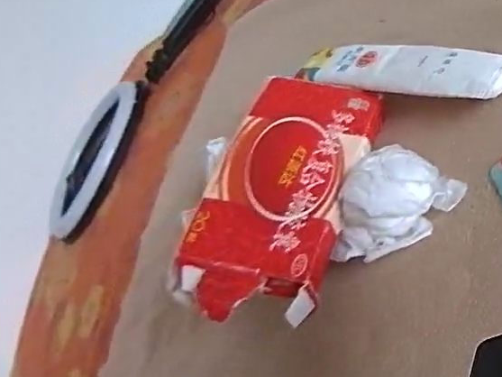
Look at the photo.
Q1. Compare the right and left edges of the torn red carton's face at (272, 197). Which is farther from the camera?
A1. the left edge

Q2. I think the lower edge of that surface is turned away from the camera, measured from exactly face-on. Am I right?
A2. no

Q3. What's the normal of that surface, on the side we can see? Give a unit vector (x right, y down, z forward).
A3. x=-0.26, y=-0.65, z=-0.71

